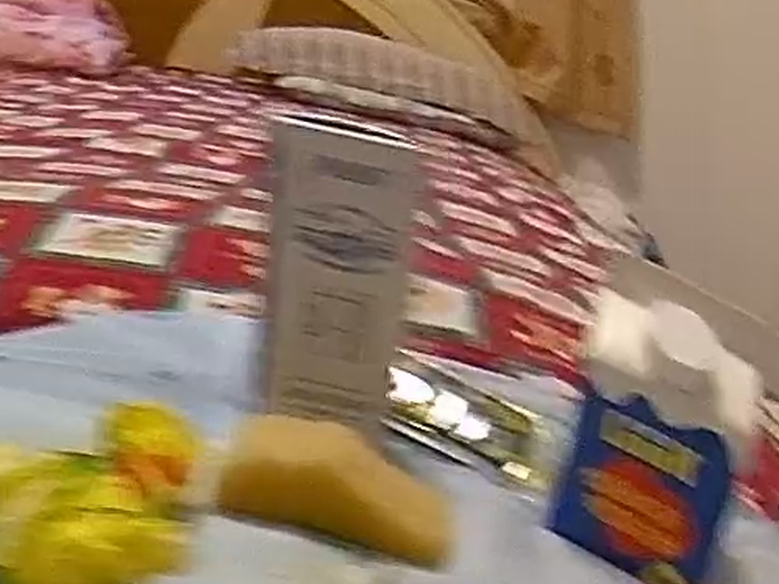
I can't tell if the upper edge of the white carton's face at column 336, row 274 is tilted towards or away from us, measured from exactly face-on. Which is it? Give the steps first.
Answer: Normal (right, down, forward): x=0.20, y=0.27, z=-0.94
Result: towards
